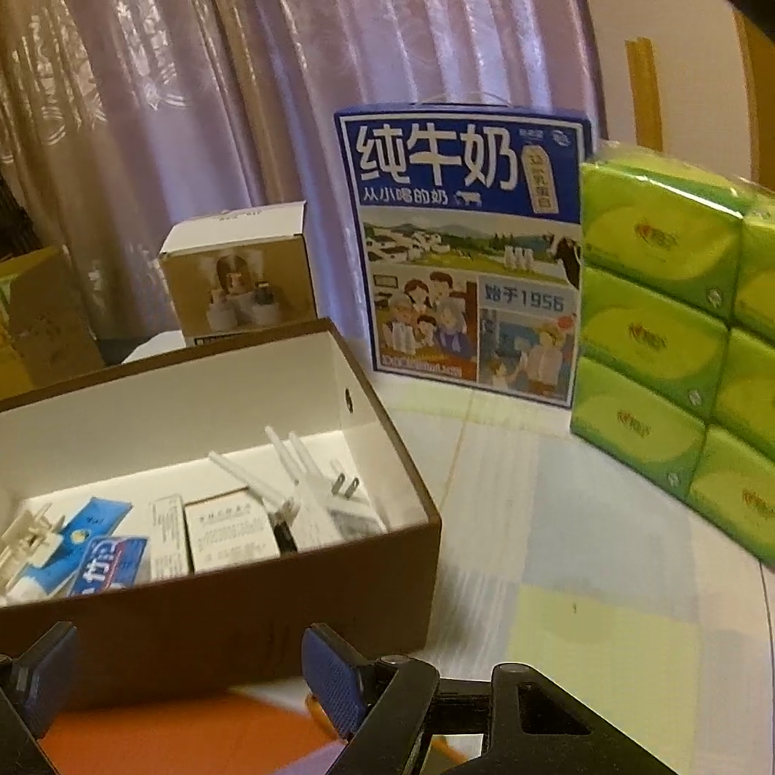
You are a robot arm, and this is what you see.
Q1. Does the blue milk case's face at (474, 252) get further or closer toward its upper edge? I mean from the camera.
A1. closer

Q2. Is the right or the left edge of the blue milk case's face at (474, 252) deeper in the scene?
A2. left

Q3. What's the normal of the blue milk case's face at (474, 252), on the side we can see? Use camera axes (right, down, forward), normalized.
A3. [-0.34, 0.52, -0.79]

